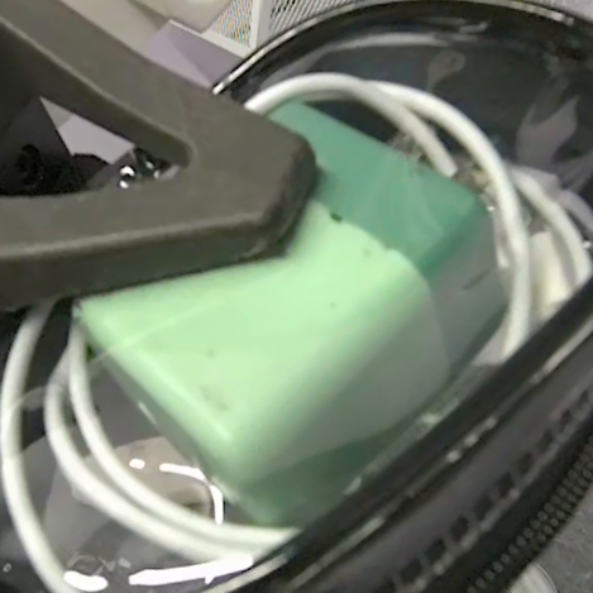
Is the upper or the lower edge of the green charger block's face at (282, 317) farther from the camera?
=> The upper edge
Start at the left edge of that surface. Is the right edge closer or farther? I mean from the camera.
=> Closer
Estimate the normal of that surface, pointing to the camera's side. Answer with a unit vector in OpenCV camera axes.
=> [-0.21, -0.63, -0.75]
